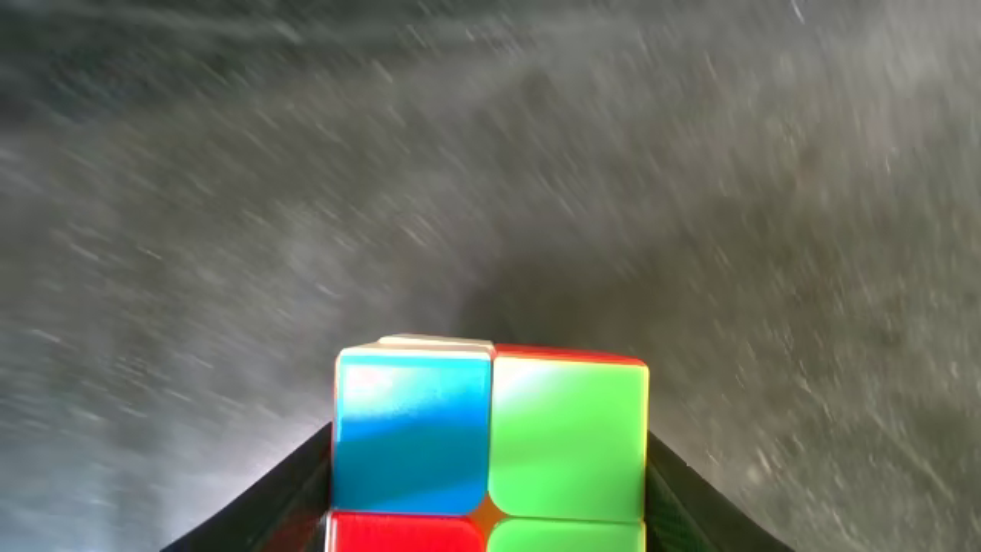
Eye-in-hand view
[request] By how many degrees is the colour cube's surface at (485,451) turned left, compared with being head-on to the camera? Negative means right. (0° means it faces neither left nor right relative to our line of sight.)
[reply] 0
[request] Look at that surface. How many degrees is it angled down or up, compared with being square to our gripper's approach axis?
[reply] 35 deg up
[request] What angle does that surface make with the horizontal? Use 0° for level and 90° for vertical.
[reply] 5 deg
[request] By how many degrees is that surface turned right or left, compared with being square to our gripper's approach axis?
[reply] 1 deg right
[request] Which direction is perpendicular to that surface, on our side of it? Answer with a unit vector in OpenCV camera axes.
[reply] [0.02, -0.12, -0.99]
